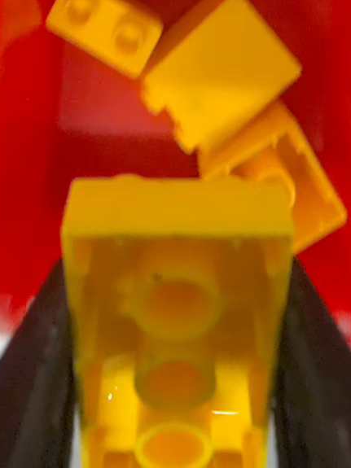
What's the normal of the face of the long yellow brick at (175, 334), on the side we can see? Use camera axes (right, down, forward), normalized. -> [0.01, 0.60, -0.80]
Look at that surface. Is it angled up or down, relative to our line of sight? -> down
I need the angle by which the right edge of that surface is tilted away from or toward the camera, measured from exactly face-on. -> 0 degrees
